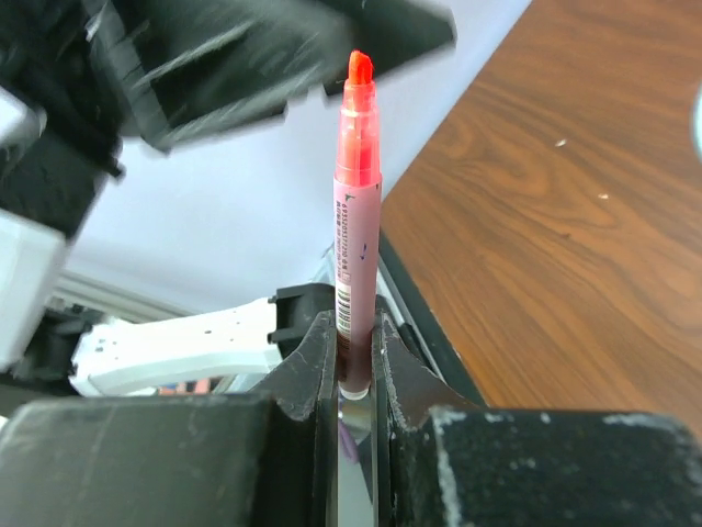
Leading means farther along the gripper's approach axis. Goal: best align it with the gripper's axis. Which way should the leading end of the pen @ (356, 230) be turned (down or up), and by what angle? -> Turn it 75 deg down
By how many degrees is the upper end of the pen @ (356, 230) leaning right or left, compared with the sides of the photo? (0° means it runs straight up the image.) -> 2 deg right
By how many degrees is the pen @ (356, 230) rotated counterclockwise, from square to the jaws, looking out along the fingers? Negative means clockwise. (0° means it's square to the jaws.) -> -2
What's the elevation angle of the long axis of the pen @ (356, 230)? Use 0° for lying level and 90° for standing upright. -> 35 deg
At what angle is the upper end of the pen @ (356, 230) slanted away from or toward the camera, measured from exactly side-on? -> 36 deg toward the camera
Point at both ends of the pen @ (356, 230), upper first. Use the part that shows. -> (361, 51) and (352, 399)
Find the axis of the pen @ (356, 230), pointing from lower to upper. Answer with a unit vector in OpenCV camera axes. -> x=0.02, y=-0.82, z=-0.57
